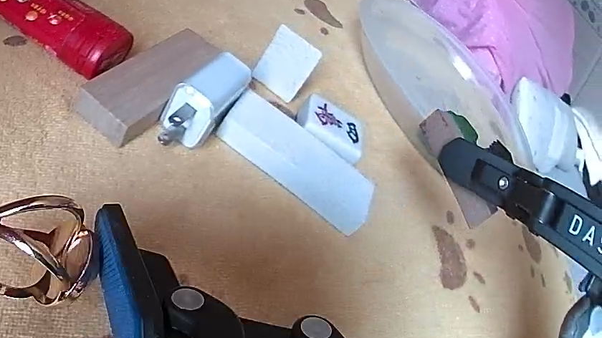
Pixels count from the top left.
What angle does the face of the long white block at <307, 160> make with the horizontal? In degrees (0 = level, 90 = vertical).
1°
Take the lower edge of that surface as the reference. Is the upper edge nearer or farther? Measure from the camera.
farther
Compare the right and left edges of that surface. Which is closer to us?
the left edge
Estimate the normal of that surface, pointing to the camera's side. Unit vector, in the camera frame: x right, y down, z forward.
x=0.54, y=-0.56, z=-0.63
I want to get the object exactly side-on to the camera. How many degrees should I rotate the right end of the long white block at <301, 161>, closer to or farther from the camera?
turn it 8° closer to the camera
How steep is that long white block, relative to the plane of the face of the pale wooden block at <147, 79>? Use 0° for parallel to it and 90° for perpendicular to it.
1°
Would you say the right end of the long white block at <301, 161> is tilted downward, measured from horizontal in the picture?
yes
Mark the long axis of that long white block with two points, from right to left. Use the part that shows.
<368, 215> and <230, 109>
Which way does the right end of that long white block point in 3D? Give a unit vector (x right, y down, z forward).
x=0.80, y=0.58, z=0.15
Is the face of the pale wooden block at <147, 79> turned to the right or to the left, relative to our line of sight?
to the right
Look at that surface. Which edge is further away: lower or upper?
the upper edge
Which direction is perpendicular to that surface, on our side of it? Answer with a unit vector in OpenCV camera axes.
x=0.55, y=-0.56, z=-0.61
